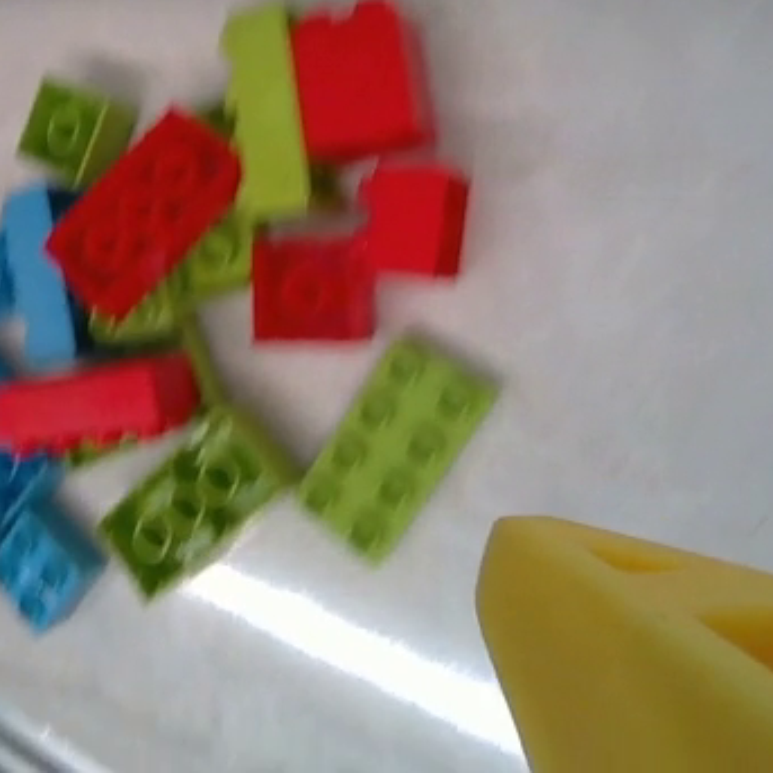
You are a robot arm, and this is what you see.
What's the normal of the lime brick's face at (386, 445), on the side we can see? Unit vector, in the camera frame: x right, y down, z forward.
[-0.27, 0.06, -0.96]
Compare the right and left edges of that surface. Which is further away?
the left edge
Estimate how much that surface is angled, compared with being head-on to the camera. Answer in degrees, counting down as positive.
7
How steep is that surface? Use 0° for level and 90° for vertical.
2°
